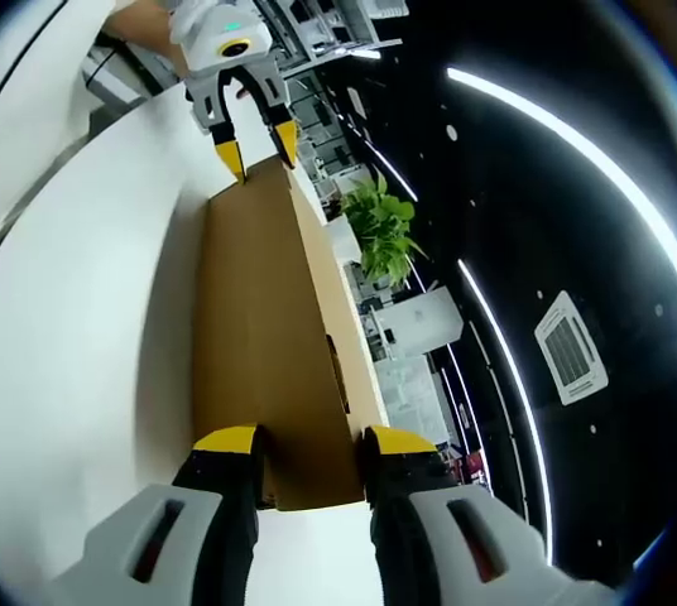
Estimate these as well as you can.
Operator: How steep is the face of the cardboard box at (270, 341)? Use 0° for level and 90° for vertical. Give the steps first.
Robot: Normal (right, down, forward): x=-0.37, y=-0.44, z=-0.82
Up: x=0.91, y=-0.38, z=-0.17
Result: 88°
